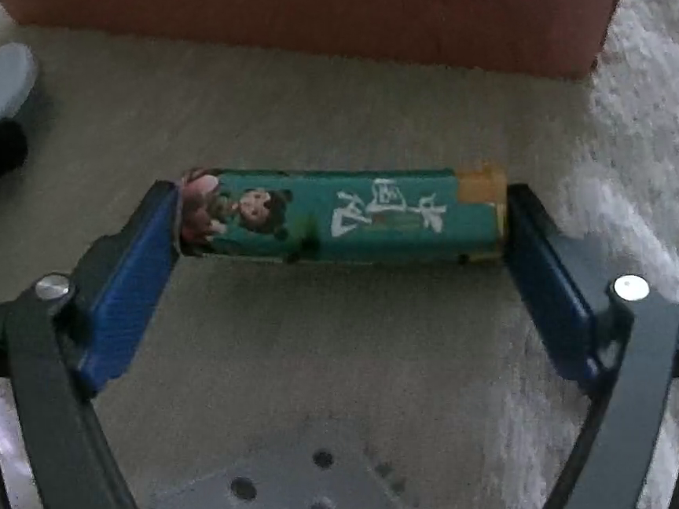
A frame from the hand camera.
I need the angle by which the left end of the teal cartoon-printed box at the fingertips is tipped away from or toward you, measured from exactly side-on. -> away from me by 5 deg
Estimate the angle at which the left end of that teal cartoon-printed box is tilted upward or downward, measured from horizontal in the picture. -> upward by 1 deg
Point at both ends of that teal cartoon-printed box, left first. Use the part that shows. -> column 182, row 211 and column 508, row 214
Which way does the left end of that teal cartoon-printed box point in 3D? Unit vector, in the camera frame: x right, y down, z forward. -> [-1.00, -0.02, 0.09]
